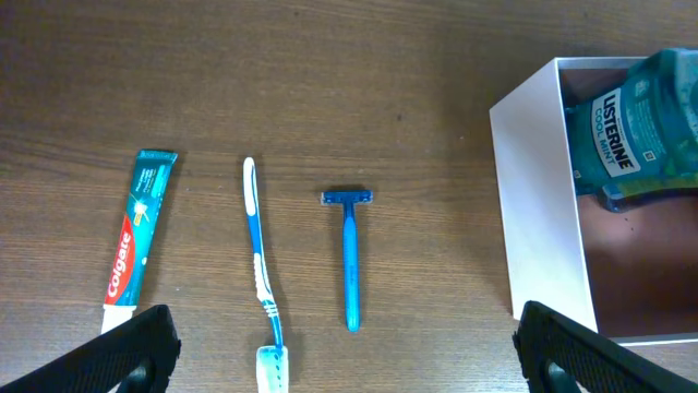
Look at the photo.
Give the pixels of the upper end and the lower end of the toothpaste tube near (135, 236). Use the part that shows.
(156, 148) and (114, 333)
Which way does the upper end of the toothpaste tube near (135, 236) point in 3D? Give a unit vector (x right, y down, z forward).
[0.09, -0.97, 0.24]
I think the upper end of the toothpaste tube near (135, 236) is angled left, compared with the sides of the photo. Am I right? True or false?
False
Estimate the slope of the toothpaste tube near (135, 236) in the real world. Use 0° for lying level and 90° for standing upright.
4°
